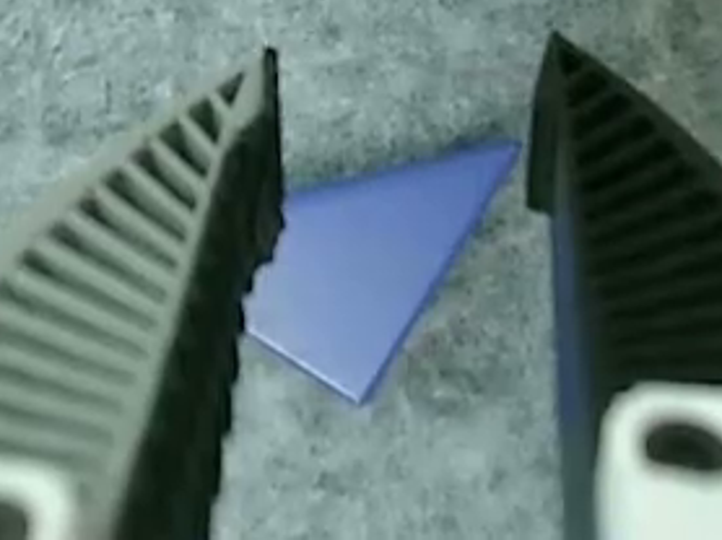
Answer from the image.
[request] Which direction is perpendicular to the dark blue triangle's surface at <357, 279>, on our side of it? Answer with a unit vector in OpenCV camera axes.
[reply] [-0.11, 0.26, -0.96]
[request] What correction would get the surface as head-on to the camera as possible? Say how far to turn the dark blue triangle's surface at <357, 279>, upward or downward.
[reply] Turn it 15 degrees upward.
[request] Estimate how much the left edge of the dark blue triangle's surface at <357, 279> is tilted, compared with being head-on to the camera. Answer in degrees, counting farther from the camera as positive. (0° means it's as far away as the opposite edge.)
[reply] 7
